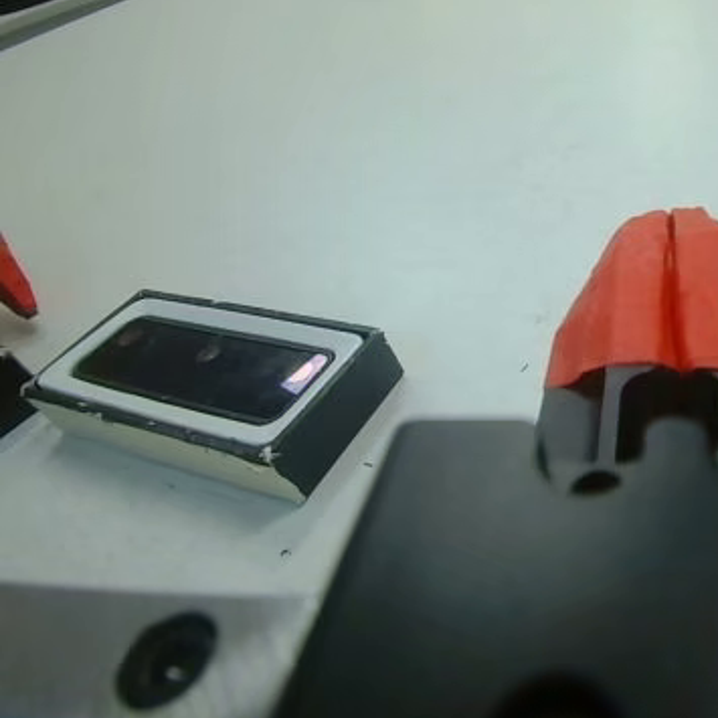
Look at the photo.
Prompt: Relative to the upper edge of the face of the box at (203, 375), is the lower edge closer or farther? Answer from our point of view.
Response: Closer

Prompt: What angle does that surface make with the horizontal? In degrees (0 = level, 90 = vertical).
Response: 0°

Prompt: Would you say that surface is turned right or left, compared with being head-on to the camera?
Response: Left

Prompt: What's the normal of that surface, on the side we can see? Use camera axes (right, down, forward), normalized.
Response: (-0.39, -0.69, -0.61)

